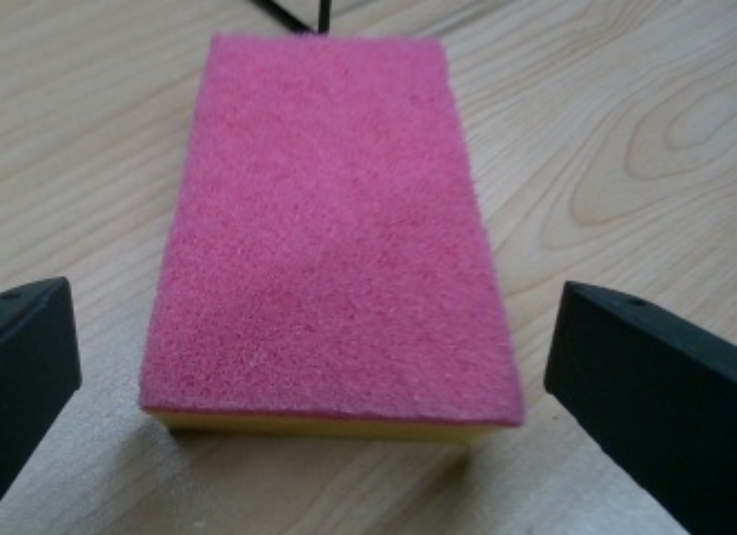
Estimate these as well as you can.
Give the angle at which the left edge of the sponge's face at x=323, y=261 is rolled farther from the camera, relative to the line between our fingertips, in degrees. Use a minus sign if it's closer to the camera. 0
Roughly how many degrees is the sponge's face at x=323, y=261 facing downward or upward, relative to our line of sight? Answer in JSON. {"direction": "up", "degrees": 32}
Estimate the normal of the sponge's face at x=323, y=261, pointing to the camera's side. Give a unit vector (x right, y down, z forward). [0.18, -0.52, -0.84]
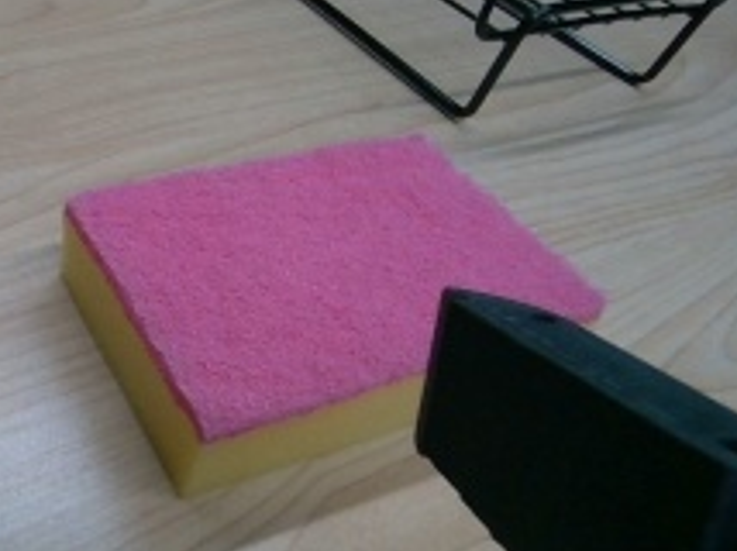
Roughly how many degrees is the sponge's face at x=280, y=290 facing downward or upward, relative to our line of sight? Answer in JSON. {"direction": "up", "degrees": 43}
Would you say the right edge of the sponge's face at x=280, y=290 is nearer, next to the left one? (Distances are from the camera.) Nope.
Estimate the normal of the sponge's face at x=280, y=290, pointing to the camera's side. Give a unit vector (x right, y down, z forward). [0.39, -0.66, -0.65]
